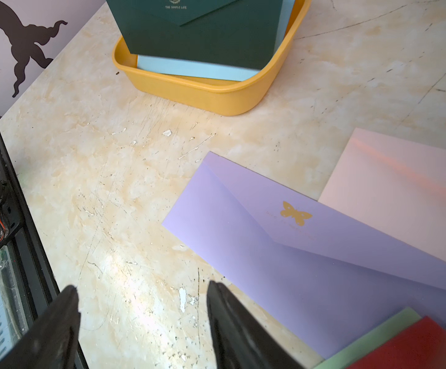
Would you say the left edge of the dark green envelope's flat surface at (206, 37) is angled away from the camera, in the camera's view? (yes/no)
yes
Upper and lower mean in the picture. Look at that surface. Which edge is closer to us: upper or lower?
the upper edge
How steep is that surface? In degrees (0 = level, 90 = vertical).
88°
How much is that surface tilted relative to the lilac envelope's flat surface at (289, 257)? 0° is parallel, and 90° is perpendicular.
88°
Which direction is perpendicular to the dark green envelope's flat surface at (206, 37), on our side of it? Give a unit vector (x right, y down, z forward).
x=-0.34, y=0.87, z=-0.35
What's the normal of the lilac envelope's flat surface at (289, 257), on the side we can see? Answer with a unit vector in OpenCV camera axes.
x=-0.08, y=-0.36, z=-0.93
